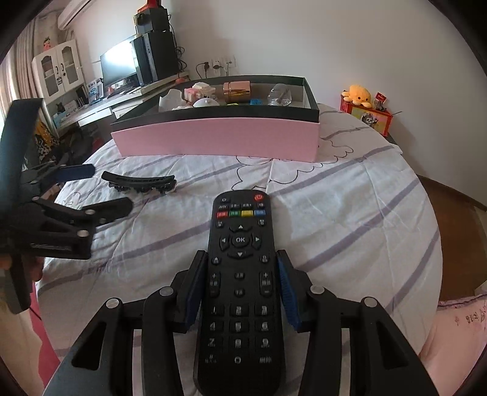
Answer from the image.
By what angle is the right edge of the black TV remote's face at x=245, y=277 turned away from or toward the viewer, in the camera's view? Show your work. Normal (right, down, forward): (-0.06, -0.73, -0.68)
Result: 3° toward the viewer
